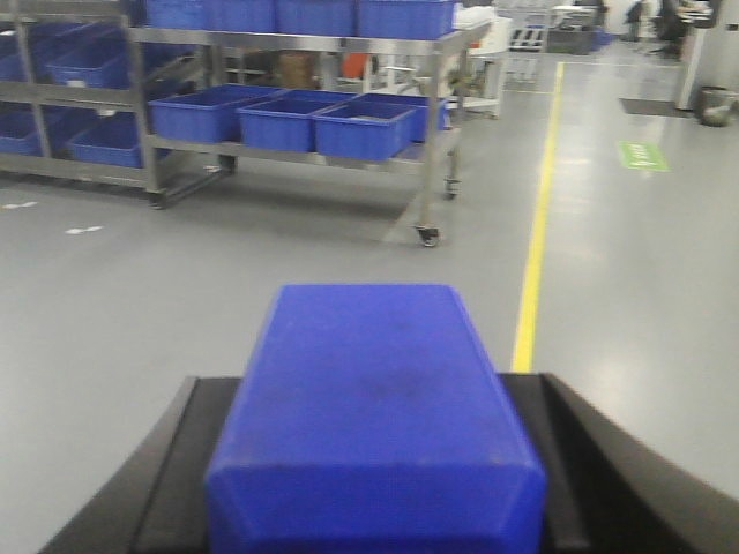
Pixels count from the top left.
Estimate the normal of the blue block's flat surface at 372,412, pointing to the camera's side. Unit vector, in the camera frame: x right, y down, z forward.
[-0.02, -0.91, -0.42]
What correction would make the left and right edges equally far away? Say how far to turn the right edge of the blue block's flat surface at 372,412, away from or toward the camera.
Turn it 2 degrees away from the camera
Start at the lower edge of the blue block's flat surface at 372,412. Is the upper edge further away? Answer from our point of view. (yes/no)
Yes
